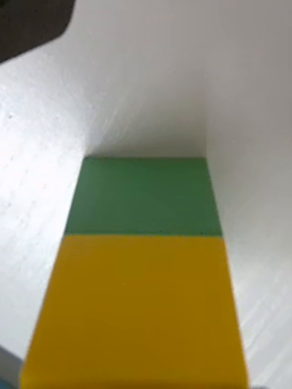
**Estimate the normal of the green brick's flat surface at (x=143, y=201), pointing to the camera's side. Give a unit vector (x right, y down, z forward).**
[0.02, -0.90, -0.43]

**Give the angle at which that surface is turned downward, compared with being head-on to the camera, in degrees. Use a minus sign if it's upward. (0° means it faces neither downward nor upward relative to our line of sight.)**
-64

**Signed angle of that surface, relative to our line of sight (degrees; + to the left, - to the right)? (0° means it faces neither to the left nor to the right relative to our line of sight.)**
-2

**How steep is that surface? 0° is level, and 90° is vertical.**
88°

